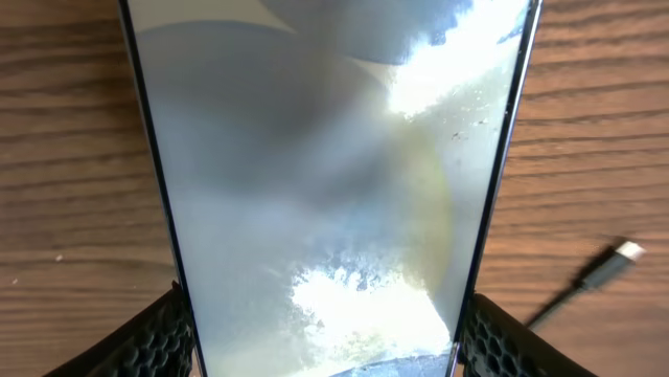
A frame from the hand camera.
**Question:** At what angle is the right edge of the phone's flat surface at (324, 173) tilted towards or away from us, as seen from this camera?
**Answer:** 2° towards

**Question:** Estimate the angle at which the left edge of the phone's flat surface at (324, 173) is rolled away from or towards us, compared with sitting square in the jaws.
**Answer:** 0°

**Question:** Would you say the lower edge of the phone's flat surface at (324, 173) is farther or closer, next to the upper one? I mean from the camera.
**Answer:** farther

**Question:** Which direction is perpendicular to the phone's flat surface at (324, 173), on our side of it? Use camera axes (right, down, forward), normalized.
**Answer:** (-0.01, 0.40, -0.91)

